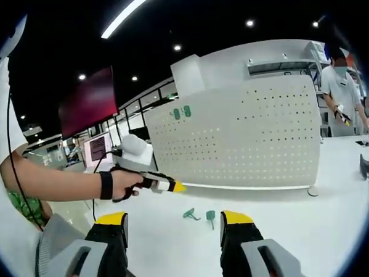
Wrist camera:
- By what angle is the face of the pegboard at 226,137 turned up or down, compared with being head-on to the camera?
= Down by 12 degrees.
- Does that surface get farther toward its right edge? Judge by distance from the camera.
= No.
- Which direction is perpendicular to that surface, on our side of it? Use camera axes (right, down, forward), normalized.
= x=-0.52, y=0.22, z=-0.82
